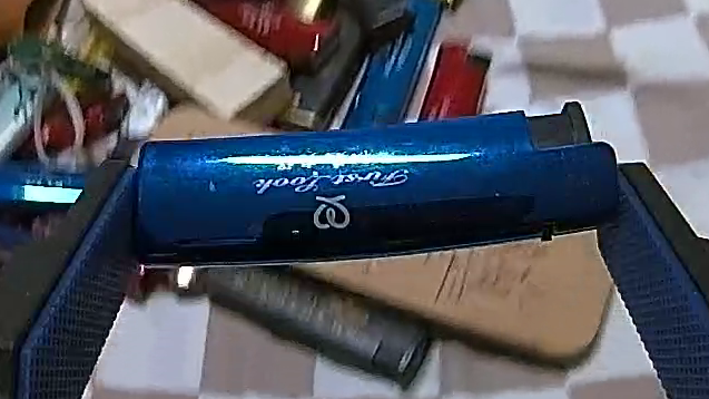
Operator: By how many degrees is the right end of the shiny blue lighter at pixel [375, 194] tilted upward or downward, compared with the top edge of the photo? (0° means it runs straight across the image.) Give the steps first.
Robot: Ends: right [617, 162]; left [132, 209]
Result: 5 degrees up
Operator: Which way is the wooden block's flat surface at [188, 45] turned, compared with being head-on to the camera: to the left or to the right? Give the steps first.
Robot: Normal (right, down, forward): x=-0.13, y=-0.53, z=-0.84
Result: left
